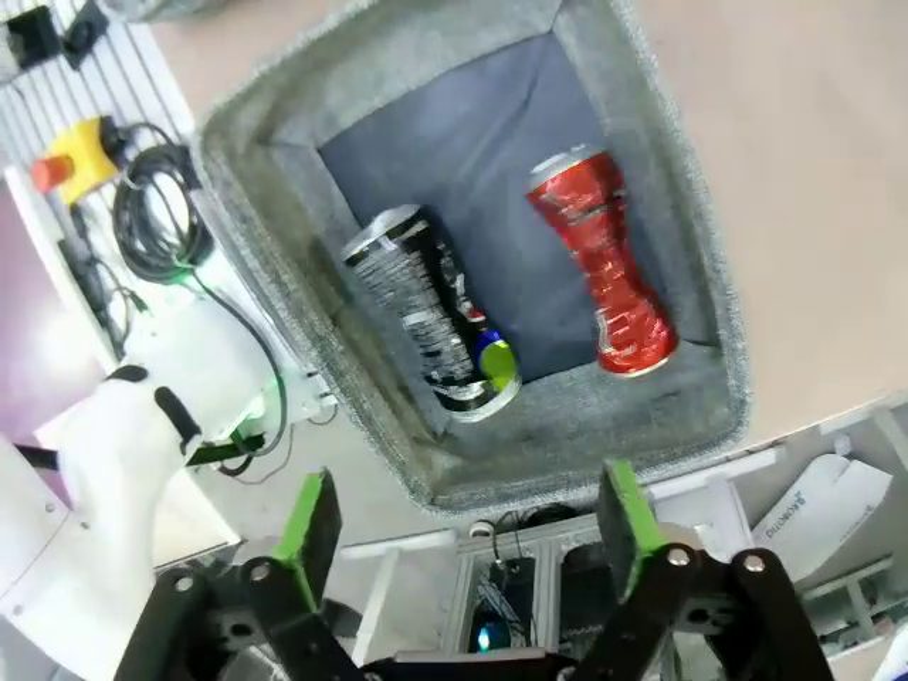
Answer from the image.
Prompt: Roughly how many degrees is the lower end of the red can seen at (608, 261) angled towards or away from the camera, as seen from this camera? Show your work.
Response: Ends: lower (647, 372); upper (564, 152)
Axis, upper to lower (right, down, forward): x=0.43, y=0.84, z=0.33
Result: Away from the camera by 19°

